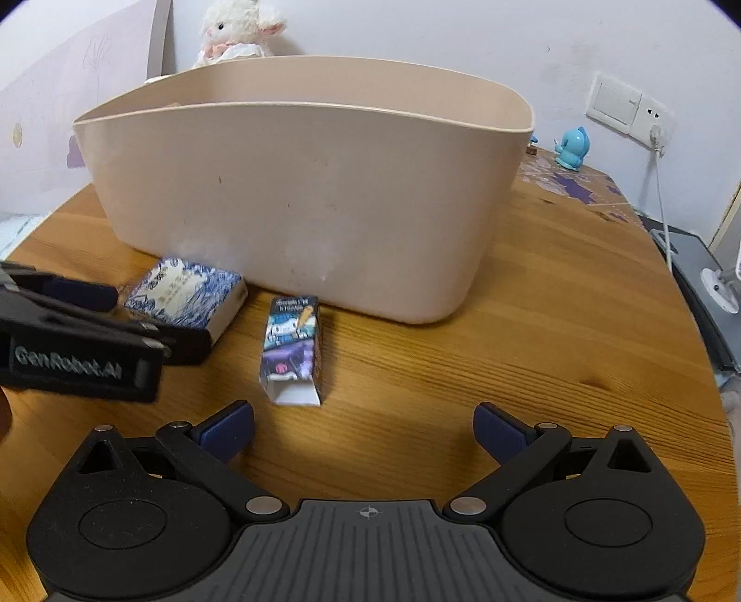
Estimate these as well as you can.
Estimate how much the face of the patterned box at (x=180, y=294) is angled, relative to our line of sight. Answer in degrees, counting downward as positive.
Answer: -47
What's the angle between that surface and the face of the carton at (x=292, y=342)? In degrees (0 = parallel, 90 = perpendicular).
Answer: 2 degrees
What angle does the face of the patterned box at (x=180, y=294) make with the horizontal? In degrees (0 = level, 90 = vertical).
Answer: 1 degree
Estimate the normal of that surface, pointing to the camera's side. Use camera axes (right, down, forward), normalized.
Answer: [0.09, -0.69, -0.72]
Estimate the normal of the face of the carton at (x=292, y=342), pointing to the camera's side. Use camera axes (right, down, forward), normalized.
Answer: [0.06, -0.70, -0.72]
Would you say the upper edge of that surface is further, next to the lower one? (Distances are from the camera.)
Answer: Yes
